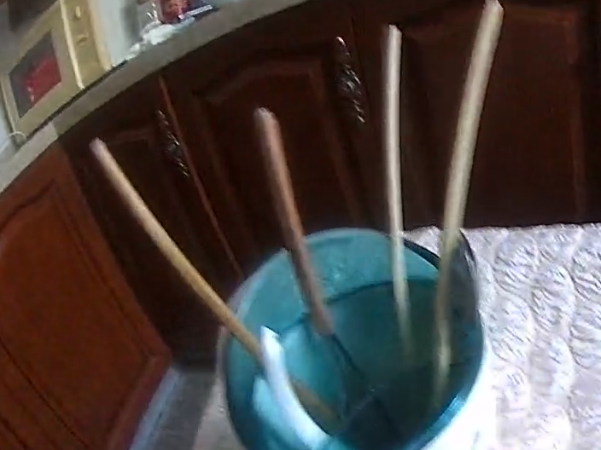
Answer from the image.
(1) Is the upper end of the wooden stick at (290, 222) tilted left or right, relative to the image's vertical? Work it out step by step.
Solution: Ends: upper (264, 105); lower (327, 337)
Result: left
